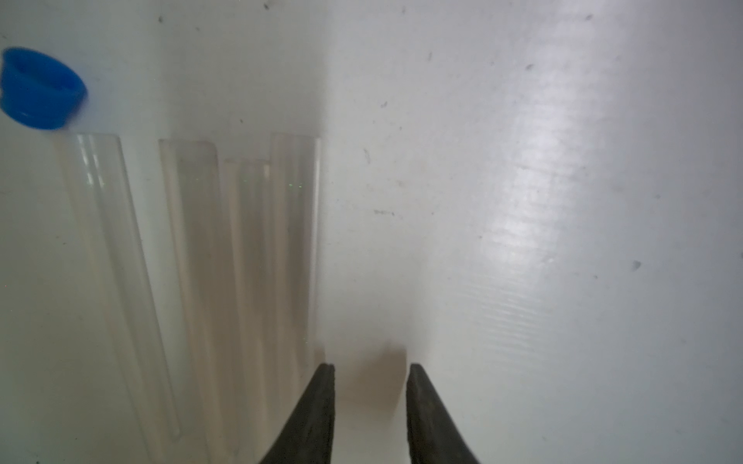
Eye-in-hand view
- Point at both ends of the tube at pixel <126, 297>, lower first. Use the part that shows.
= <168, 459> and <83, 132>
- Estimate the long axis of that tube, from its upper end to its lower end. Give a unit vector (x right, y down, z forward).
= (-0.05, 0.95, 0.31)
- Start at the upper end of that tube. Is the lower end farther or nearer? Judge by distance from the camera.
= Farther.
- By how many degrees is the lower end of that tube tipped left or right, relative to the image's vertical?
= 15 deg right.
